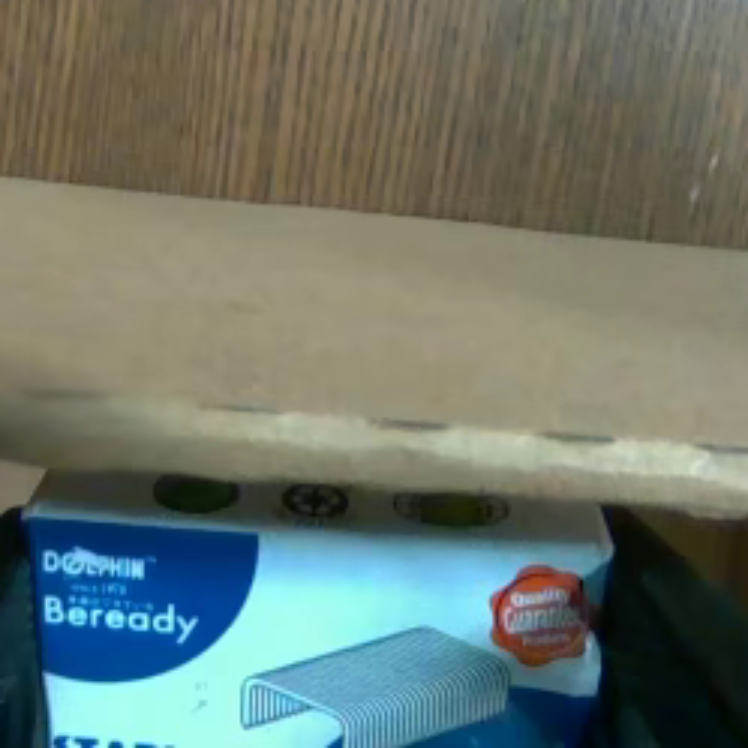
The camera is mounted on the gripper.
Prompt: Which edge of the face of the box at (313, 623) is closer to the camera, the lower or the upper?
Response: the upper edge

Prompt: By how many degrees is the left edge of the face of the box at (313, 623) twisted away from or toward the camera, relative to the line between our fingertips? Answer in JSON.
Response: {"direction": "away", "degrees": 1}

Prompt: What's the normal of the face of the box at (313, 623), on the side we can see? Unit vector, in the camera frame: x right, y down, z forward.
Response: (0.03, 0.34, -0.94)

